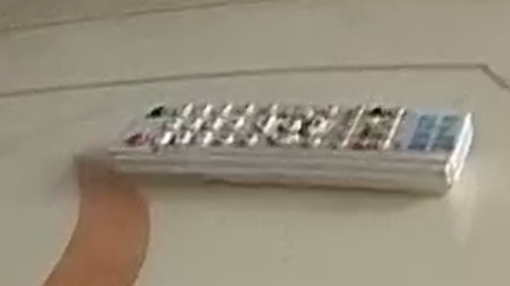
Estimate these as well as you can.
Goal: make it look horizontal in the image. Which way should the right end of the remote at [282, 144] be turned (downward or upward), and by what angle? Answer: Turn it up by 1 degree
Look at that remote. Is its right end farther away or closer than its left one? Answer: Closer
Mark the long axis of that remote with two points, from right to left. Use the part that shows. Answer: [474, 152] and [89, 143]
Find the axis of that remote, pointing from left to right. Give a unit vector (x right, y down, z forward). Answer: x=0.93, y=-0.01, z=-0.38
